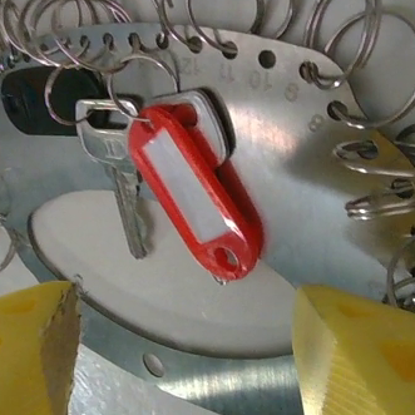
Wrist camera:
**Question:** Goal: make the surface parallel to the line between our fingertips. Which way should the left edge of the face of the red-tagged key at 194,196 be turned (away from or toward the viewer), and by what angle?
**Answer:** Turn it 36 degrees toward the viewer

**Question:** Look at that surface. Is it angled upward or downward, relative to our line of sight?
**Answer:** Down

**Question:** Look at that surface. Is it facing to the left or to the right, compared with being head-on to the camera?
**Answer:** Left

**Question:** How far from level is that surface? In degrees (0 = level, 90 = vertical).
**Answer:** 2 degrees

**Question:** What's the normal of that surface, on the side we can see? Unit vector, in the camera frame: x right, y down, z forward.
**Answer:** [-0.55, 0.41, -0.73]

